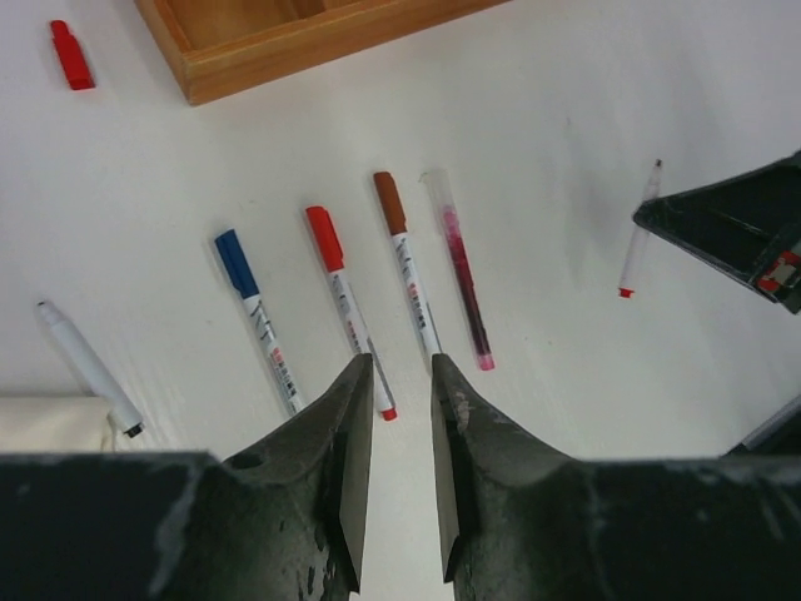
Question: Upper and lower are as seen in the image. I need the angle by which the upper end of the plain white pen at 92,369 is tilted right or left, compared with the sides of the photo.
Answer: 38° left

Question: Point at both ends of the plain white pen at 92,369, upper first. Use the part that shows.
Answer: 39,301 and 142,432

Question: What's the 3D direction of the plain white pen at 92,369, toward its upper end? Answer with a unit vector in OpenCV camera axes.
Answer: (-0.57, -0.82, -0.09)

